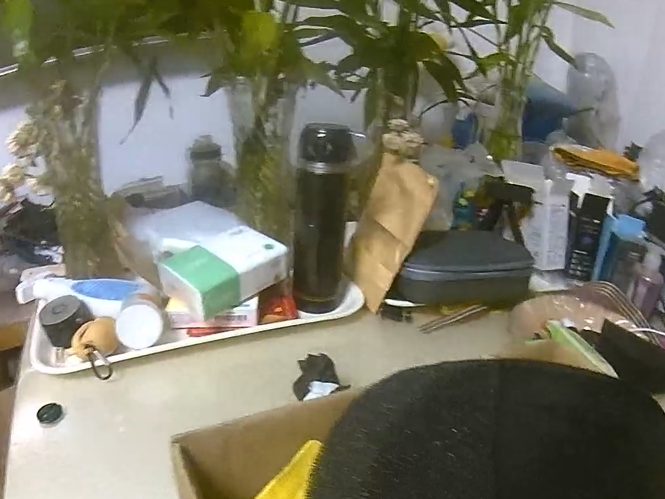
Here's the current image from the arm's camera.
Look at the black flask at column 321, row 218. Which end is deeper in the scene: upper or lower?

lower

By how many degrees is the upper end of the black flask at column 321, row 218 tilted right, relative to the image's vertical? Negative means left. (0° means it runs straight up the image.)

4

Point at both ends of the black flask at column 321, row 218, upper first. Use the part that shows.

column 327, row 124 and column 315, row 313

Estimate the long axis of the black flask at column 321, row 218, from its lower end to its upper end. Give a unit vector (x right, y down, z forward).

x=0.07, y=-0.92, z=-0.40

